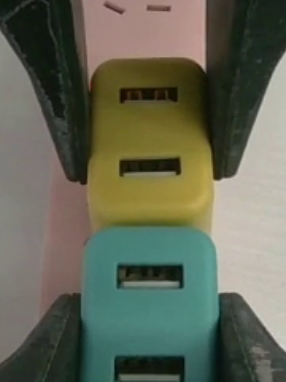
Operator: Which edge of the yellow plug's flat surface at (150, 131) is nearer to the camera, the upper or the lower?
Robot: lower
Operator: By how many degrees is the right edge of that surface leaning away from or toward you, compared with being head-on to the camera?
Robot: 2° toward
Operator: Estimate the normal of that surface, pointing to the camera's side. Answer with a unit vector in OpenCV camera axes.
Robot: (-0.04, -0.45, -0.89)
